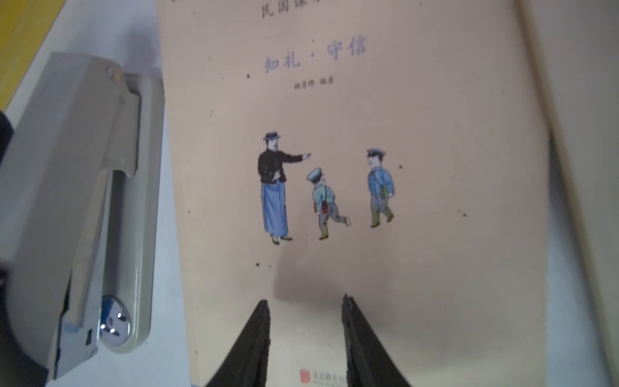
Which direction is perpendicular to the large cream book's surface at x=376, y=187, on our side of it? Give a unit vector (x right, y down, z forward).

(-0.24, 0.08, -0.97)

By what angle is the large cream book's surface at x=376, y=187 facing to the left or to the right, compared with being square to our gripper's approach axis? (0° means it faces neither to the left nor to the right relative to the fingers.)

To the left by 16°.

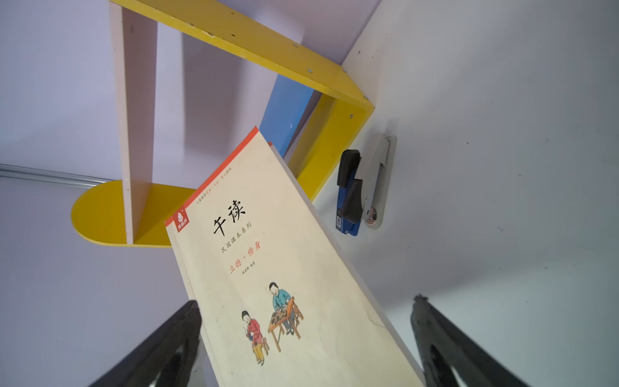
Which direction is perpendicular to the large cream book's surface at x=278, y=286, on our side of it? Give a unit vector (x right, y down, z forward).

(-0.45, -0.19, -0.87)

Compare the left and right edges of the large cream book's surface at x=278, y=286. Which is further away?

The left edge.

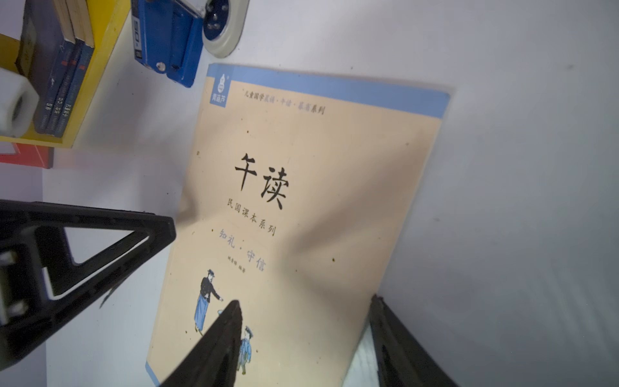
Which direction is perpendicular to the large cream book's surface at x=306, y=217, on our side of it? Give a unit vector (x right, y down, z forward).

(-0.51, 0.02, -0.86)

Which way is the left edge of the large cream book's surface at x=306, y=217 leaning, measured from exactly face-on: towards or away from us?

Away from us.

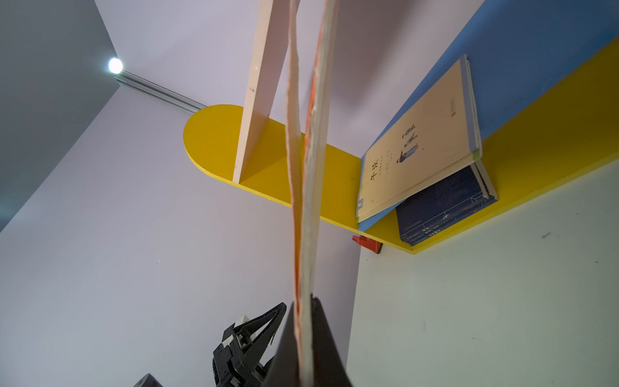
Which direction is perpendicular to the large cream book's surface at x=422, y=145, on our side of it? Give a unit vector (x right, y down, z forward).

(-0.93, -0.30, -0.21)

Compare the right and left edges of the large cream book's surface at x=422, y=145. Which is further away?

The left edge.

